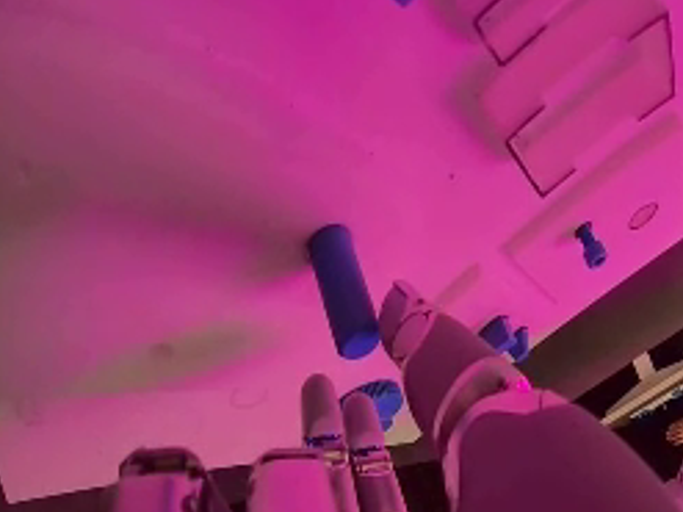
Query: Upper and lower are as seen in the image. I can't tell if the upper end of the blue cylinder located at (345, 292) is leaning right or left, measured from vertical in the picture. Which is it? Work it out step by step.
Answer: Ends: upper (326, 227); lower (364, 355)
Result: left
